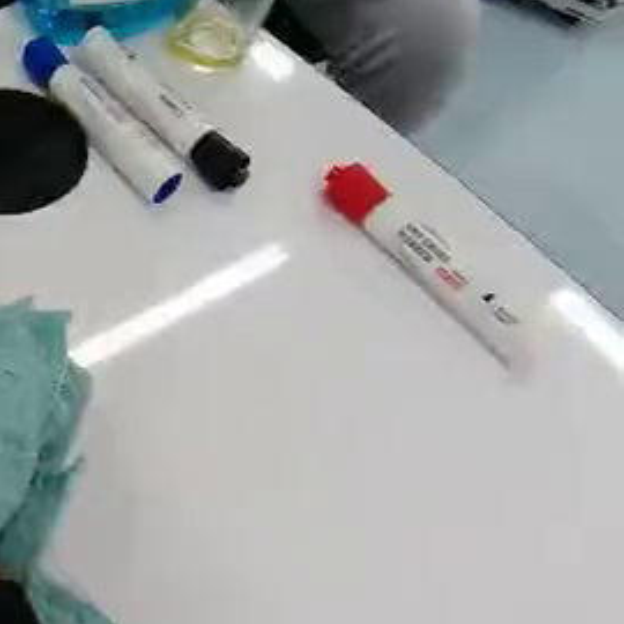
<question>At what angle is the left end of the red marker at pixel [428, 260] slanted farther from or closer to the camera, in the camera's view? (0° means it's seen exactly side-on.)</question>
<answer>Farther from the camera by 7 degrees</answer>
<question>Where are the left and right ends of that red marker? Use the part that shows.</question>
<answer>[332, 169] and [530, 363]</answer>
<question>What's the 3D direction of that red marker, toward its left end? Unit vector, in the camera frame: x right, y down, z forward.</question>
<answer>x=-0.63, y=-0.77, z=0.15</answer>
